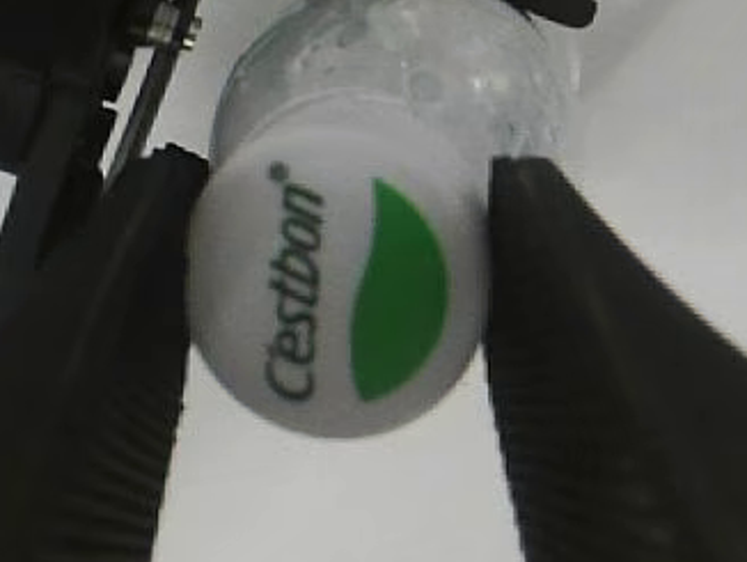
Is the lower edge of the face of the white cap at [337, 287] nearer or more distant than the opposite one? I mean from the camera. More distant
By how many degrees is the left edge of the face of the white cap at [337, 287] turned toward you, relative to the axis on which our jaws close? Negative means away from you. -5
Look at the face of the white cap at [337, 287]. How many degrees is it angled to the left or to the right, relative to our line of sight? 5 degrees left
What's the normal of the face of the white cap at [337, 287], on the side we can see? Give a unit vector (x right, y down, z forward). [-0.05, 0.33, -0.94]
